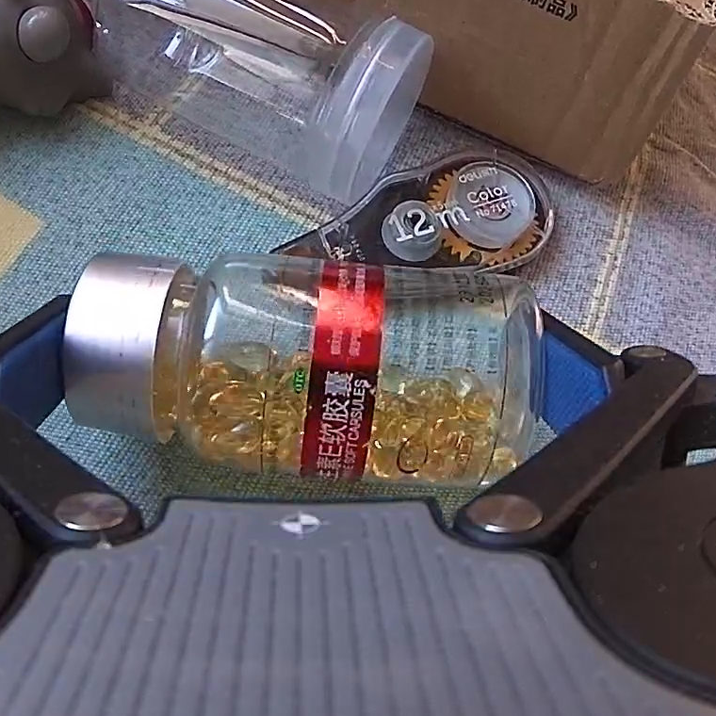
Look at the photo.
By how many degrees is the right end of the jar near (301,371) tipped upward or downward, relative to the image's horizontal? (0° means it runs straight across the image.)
Down by 7 deg
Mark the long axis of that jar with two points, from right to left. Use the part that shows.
(540,393) and (64,331)
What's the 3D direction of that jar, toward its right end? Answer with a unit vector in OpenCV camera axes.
[0.99, 0.12, 0.10]
